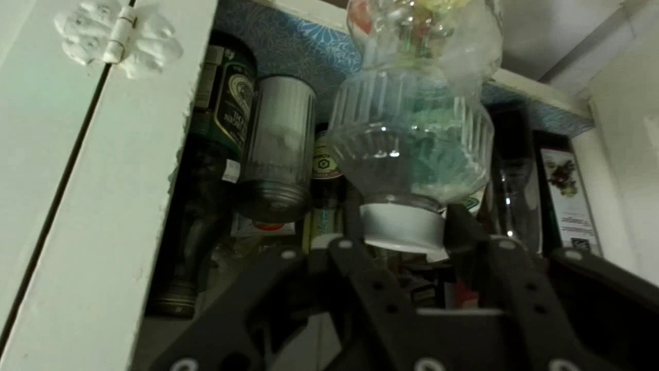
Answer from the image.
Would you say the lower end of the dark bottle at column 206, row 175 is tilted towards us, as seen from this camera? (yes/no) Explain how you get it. Ends: lower column 169, row 317; upper column 242, row 39
Axis, upper to lower (right, down, forward): x=-0.14, y=0.93, z=-0.33
Result: yes
